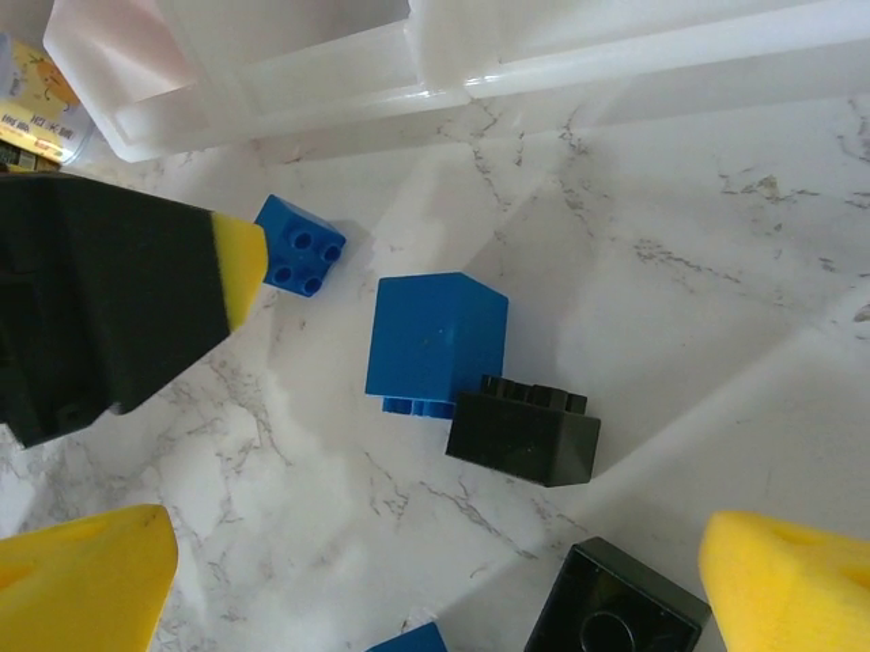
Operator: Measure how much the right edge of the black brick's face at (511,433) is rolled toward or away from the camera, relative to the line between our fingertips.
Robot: toward by 34°
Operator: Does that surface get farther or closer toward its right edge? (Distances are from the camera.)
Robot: closer
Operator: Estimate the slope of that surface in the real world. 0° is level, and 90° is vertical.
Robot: 2°
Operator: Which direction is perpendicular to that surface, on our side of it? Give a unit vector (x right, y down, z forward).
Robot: (-0.57, -0.18, -0.81)
